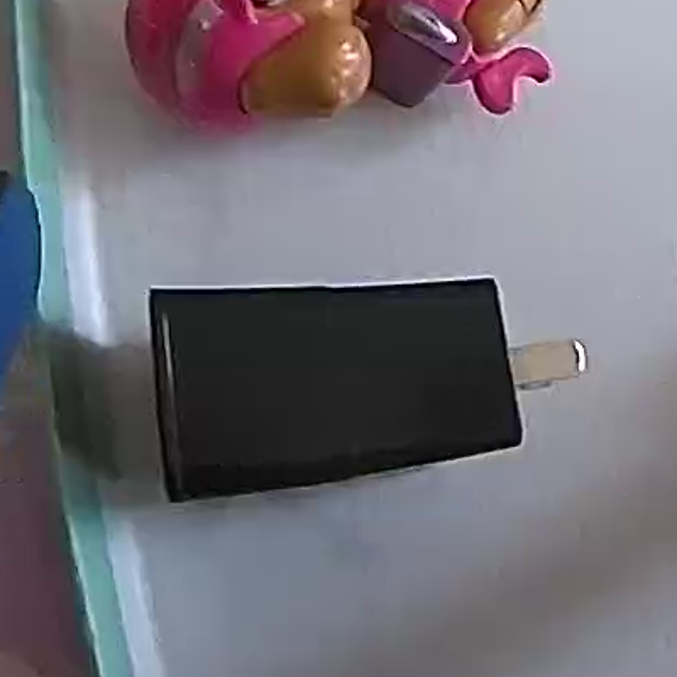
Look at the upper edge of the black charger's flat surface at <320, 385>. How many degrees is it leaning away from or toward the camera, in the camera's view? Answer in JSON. {"direction": "away", "degrees": 8}
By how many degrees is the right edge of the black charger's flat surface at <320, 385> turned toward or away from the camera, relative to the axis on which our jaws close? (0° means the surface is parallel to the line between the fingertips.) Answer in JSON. {"direction": "away", "degrees": 12}
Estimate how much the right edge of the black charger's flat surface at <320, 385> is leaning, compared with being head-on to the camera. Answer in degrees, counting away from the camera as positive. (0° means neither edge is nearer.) 11
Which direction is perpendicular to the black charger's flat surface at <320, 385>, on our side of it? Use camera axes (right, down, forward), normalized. x=0.20, y=-0.17, z=-0.96
